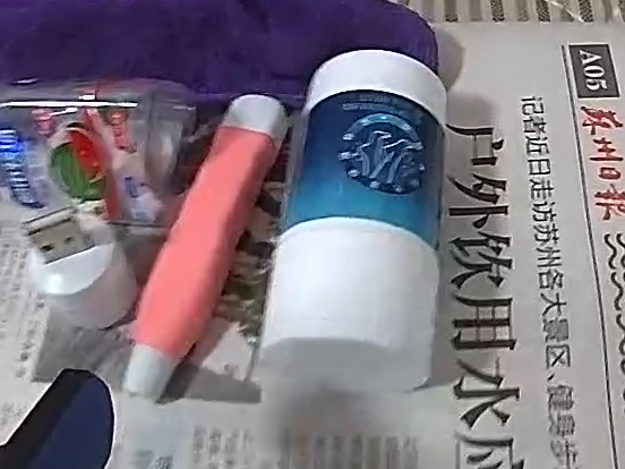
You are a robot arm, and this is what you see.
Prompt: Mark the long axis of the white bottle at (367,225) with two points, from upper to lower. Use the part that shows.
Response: (391,52) and (343,399)

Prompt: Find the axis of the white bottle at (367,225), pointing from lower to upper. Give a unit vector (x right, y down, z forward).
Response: [0.16, -0.88, 0.44]

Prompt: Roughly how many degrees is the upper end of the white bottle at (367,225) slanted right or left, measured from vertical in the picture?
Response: Right by 8°.

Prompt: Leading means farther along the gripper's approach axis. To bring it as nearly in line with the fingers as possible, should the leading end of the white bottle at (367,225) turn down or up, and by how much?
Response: Turn it down by 44°.

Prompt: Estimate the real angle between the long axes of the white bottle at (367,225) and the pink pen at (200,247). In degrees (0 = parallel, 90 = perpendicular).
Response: 8°.

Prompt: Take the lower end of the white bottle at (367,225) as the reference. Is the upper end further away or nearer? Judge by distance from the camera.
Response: Further away.

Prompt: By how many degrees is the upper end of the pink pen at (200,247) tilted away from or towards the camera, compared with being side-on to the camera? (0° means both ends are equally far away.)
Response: Away by 22°.

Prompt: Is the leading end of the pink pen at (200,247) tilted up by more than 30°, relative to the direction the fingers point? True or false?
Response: True.

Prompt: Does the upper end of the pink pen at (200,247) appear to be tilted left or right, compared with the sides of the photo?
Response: Right.

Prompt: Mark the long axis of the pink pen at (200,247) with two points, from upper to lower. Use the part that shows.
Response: (265,96) and (140,399)

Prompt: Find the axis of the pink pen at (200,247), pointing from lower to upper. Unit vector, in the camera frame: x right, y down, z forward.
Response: [0.29, -0.85, 0.43]

